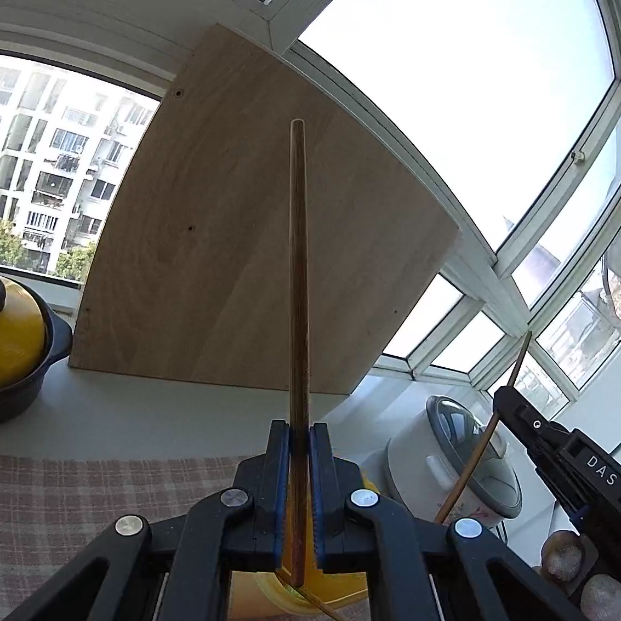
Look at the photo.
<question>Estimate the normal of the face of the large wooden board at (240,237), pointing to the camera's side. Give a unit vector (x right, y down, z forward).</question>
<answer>(0.51, 0.53, -0.67)</answer>
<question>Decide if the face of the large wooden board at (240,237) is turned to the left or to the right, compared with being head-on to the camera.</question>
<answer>right</answer>
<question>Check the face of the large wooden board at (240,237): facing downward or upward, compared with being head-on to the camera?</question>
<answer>down</answer>
